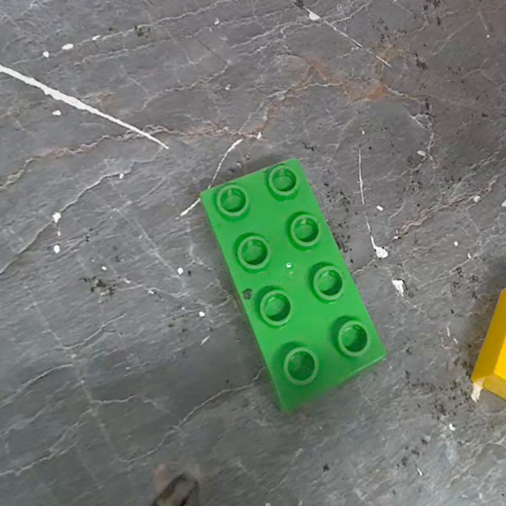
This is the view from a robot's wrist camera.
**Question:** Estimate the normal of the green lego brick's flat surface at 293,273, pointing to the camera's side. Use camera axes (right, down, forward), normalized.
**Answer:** [-0.02, -0.31, -0.95]

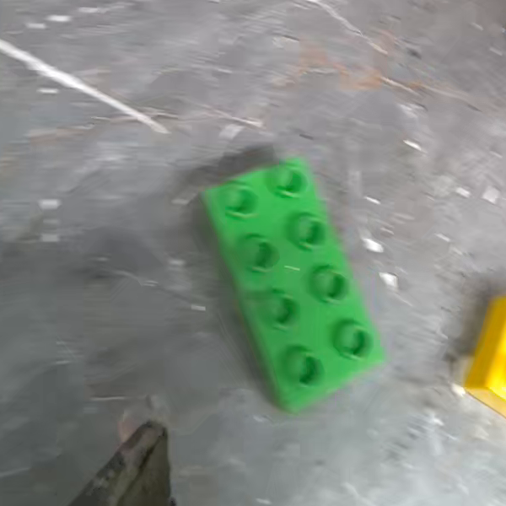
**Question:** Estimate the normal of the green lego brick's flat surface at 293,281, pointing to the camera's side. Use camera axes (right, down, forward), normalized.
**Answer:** [0.12, -0.18, -0.98]

